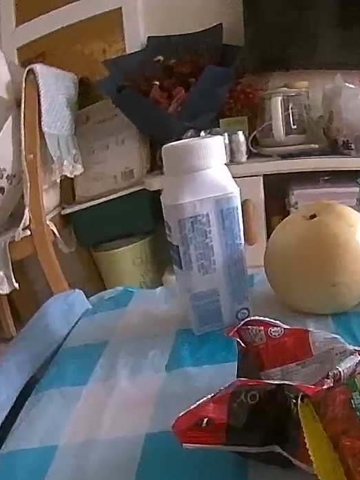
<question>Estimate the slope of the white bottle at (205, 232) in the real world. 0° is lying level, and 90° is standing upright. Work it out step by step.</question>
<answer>Ends: lower (224, 327); upper (189, 138)
Axis, upper to lower (right, down, forward): x=0.23, y=0.95, z=0.20
Up: x=-0.20, y=-0.95, z=-0.26
Result: 86 deg</answer>
